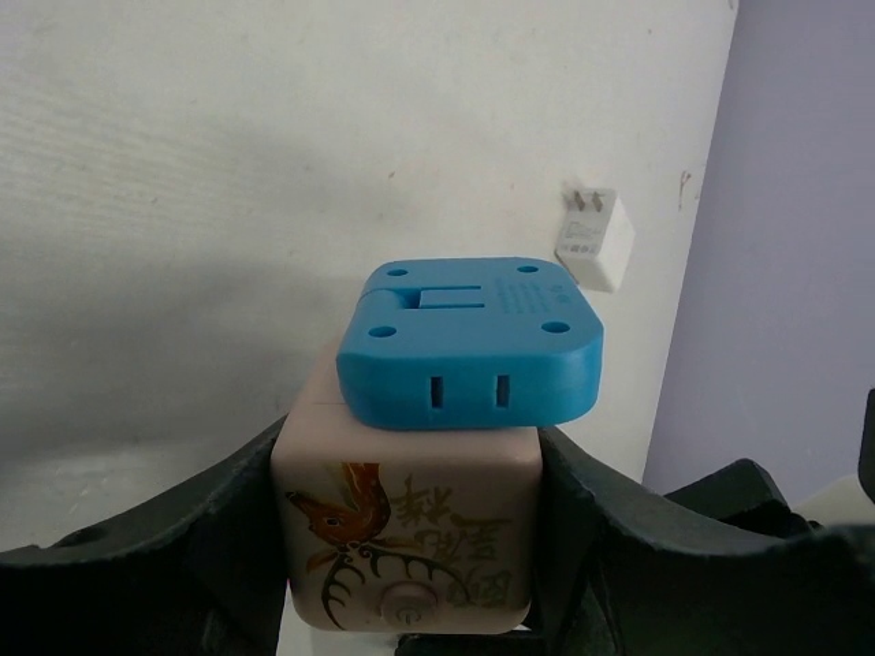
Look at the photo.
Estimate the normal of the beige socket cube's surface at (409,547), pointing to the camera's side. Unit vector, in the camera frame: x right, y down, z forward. [-0.01, 0.34, -0.94]
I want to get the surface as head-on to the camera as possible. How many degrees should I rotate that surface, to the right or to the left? turn it 4 deg right
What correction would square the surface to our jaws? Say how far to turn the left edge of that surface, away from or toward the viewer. 0 deg
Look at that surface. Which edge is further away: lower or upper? lower
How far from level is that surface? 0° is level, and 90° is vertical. 52 deg
